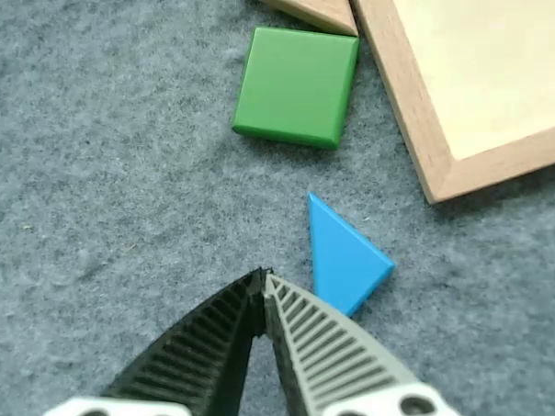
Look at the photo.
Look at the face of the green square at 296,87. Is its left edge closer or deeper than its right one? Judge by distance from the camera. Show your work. Normal (right, down, forward): (-0.18, -0.11, -0.98)
Result: Deeper.
